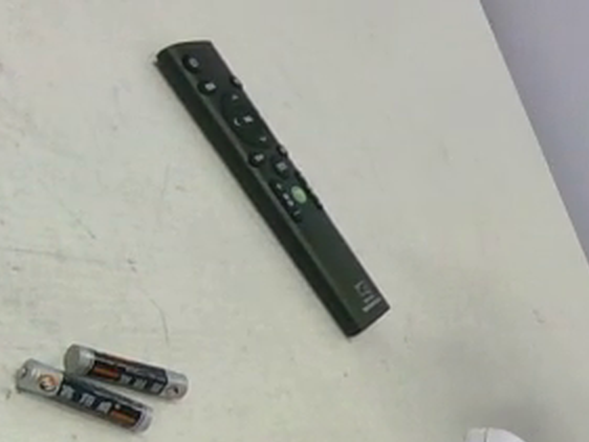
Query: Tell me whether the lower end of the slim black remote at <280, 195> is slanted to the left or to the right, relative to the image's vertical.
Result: to the right
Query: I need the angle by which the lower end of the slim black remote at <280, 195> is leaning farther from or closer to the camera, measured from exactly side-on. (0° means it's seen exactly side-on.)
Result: closer to the camera by 4 degrees
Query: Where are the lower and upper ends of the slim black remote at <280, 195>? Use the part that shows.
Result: <370, 325> and <175, 42>
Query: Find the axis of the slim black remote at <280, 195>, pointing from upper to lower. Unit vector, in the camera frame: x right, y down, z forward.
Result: [0.56, 0.83, -0.05]
